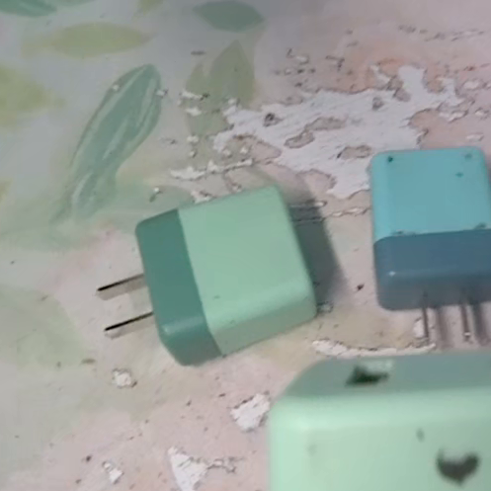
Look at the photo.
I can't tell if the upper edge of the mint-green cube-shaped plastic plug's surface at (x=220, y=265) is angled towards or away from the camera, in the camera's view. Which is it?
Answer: Away.
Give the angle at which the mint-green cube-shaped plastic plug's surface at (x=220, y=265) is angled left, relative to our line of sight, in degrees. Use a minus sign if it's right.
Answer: 11
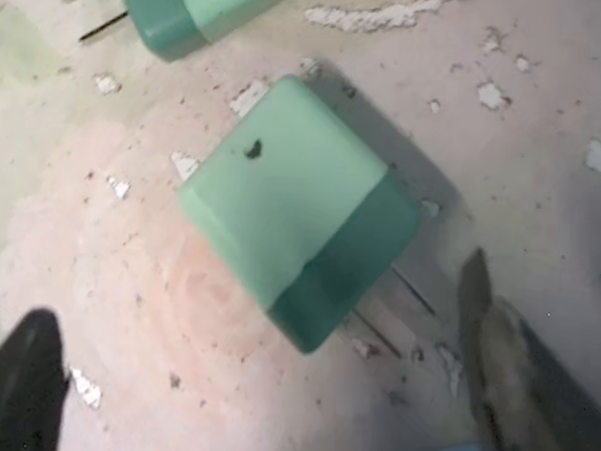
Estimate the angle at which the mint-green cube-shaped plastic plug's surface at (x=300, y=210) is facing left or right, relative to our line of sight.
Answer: Left by 2°.
